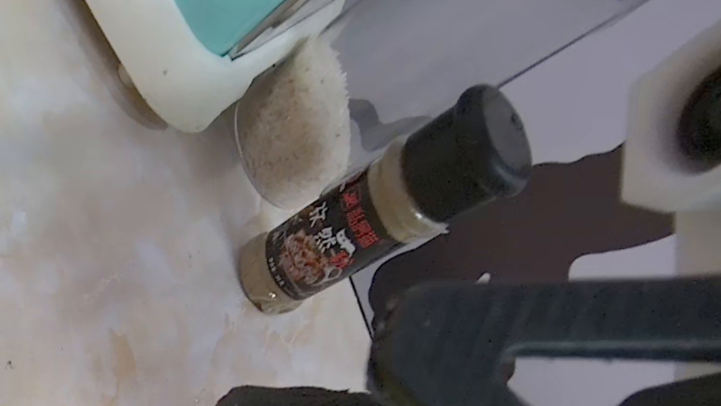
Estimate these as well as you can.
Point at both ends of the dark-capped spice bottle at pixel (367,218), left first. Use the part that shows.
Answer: (244,292) and (522,124)
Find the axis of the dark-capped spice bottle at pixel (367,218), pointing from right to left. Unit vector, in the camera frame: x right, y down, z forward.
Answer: [-0.81, 0.44, 0.39]
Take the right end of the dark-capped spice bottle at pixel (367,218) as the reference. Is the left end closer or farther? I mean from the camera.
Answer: farther
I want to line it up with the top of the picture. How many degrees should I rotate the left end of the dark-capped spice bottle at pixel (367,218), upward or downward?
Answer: turn it 31° upward
